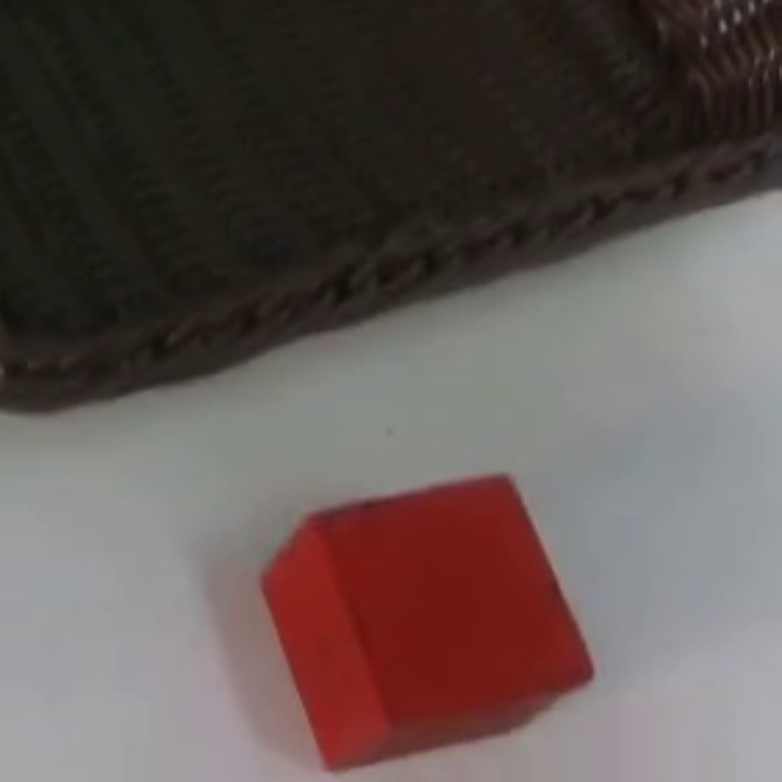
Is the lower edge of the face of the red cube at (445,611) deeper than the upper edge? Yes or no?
no

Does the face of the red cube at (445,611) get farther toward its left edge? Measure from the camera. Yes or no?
no

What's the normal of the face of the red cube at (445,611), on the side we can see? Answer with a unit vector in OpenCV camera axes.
(0.29, -0.39, -0.87)

